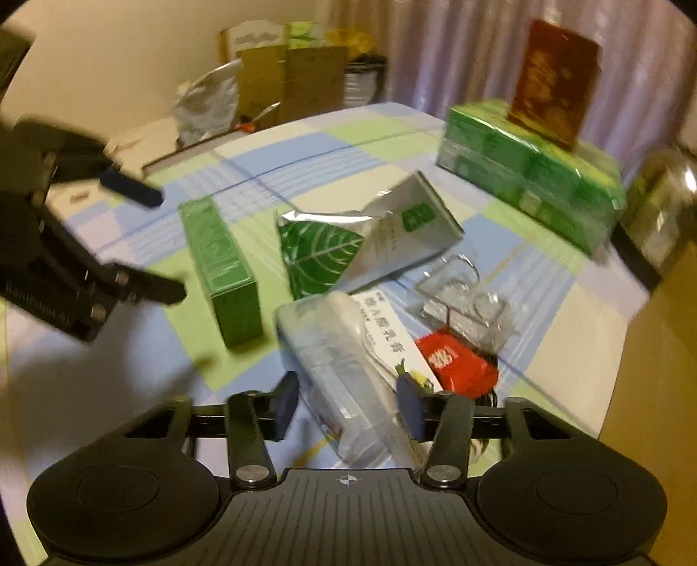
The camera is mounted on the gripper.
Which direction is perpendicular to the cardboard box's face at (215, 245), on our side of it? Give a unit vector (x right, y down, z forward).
x=0.08, y=-0.68, z=-0.73
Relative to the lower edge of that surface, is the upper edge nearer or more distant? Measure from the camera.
More distant.
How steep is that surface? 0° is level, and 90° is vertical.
1°.
